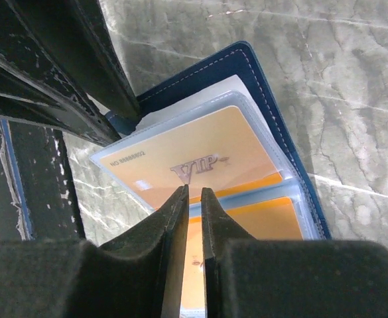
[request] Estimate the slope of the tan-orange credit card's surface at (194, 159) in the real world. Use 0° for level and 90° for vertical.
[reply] 30°
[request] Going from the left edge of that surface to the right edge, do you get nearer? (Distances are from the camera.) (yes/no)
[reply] yes
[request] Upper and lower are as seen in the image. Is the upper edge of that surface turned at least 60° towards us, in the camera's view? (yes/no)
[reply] no
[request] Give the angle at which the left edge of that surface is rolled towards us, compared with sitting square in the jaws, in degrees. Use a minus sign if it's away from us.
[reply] -11
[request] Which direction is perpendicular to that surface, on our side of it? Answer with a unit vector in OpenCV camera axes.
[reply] (-0.22, 0.61, -0.76)
